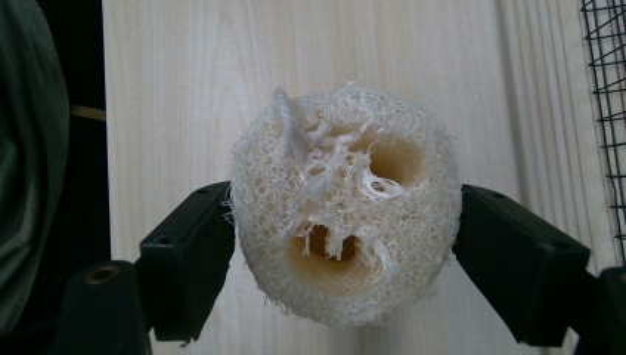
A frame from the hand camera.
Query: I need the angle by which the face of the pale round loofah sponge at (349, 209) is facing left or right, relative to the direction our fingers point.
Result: Right by 3°.
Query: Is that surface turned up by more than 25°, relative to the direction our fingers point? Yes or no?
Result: No.
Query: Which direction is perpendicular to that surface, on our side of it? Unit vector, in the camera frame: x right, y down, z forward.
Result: (0.07, 0.06, -1.00)
